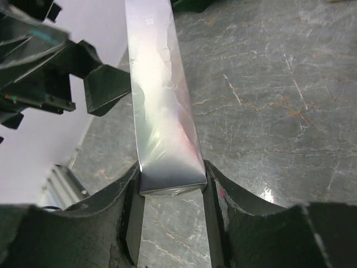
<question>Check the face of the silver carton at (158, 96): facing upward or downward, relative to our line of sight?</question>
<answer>Upward</answer>
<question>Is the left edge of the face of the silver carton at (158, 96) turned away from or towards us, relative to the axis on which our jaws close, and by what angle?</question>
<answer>Away from us by 5°</answer>
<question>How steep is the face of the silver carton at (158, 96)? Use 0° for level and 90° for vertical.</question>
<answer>32°</answer>
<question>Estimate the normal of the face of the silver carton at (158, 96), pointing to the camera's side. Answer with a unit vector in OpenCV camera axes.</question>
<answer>x=-0.08, y=-0.39, z=-0.92</answer>
